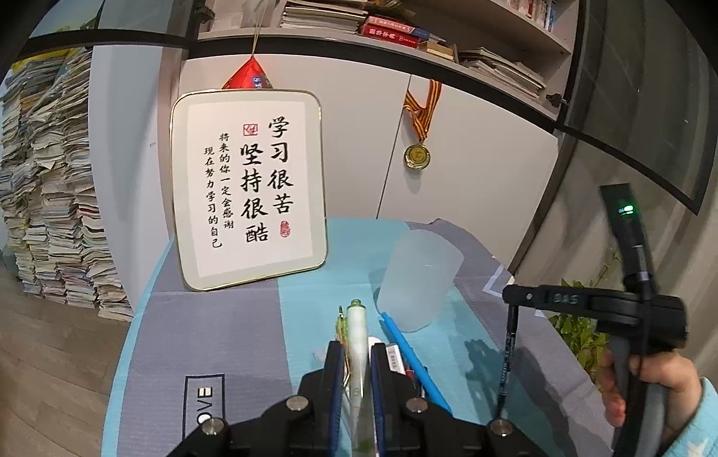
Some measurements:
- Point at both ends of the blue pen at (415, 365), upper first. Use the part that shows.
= (381, 312) and (449, 417)
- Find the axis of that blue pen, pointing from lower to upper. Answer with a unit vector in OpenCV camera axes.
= (-0.38, -0.45, 0.81)
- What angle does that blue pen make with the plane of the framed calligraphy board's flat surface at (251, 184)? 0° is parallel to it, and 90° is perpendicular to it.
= 66 degrees
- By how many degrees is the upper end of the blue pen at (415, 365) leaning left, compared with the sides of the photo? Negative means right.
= 33
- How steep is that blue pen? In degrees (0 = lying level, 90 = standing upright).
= 2 degrees
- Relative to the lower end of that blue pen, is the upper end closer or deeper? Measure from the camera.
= deeper
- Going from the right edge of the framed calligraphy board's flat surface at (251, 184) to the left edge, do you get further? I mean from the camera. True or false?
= false
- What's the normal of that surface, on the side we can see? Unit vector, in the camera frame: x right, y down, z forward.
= (0.53, 0.06, -0.85)
